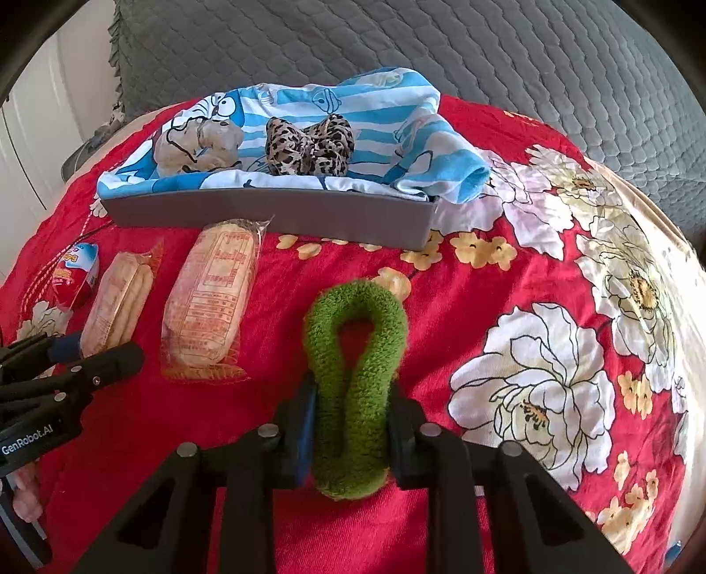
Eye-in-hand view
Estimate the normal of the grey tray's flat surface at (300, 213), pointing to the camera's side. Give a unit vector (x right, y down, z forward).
[-0.19, 0.78, -0.60]
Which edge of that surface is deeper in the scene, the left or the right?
the left edge
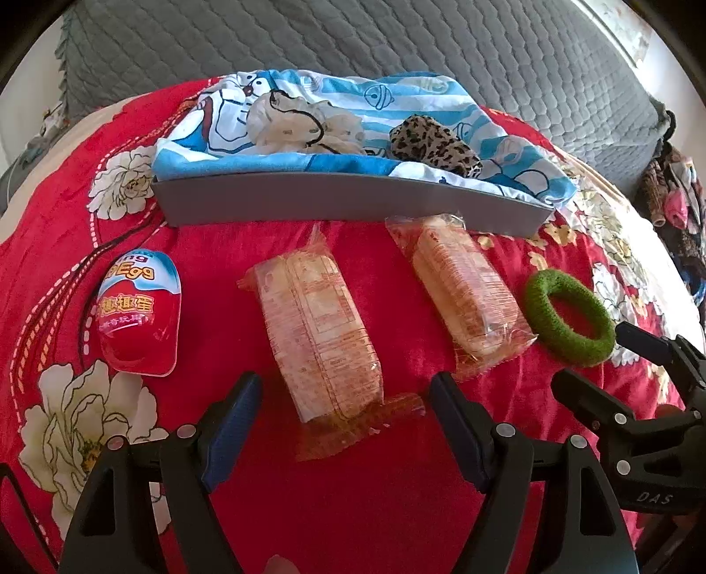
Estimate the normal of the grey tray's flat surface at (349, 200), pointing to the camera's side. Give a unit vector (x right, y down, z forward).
[0.11, 0.84, -0.54]
